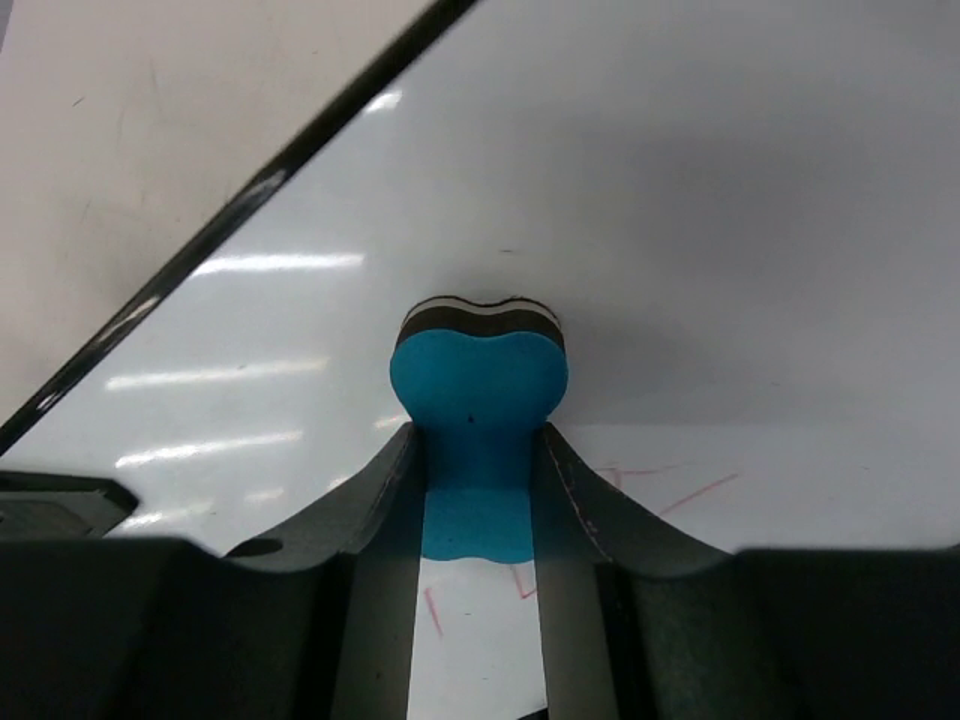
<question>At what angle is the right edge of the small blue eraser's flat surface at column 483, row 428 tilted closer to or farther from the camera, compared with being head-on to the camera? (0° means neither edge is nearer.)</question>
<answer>closer by 1°</answer>
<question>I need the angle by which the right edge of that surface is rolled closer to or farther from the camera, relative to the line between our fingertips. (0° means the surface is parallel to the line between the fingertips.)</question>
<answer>closer by 1°</answer>
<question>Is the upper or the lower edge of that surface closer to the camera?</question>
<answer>upper</answer>
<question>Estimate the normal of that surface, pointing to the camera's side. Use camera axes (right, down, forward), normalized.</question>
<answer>[-0.03, 0.50, -0.86]</answer>
